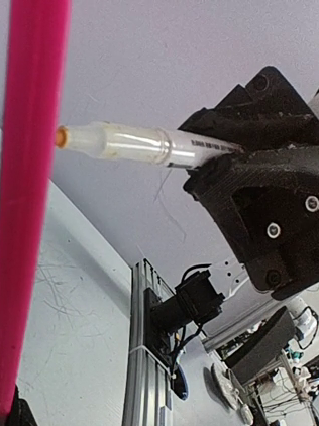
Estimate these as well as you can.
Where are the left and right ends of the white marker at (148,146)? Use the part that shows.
(55,140) and (241,157)
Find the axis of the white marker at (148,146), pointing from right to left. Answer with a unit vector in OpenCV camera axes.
[-0.67, 0.06, -0.74]
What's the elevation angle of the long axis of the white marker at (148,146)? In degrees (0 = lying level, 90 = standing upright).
27 deg.
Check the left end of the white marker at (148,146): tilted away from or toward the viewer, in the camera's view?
Toward.
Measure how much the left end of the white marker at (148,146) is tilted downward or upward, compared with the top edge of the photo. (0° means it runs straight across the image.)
5 deg up.
